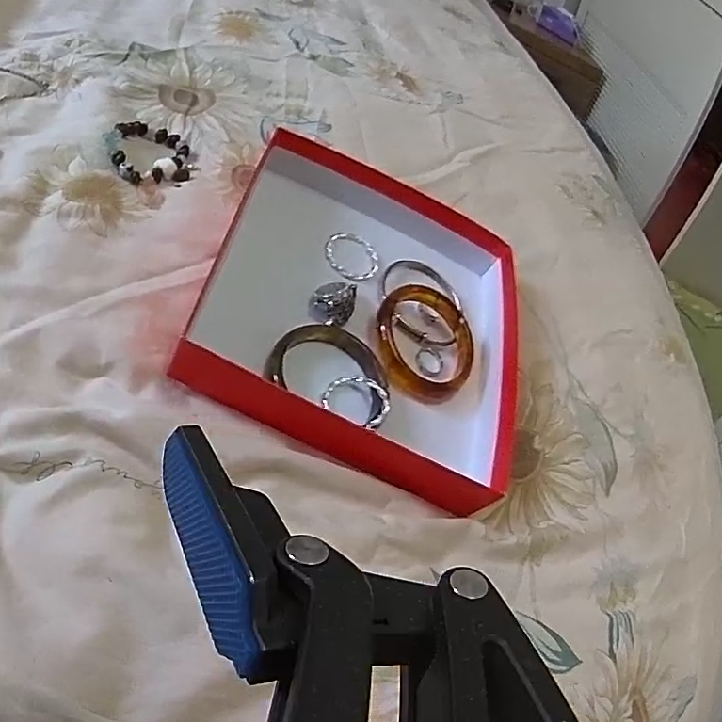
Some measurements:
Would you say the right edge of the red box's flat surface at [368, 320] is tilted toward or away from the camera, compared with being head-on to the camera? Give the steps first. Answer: Normal (right, down, forward): x=0.44, y=-0.50, z=-0.75
Result: away
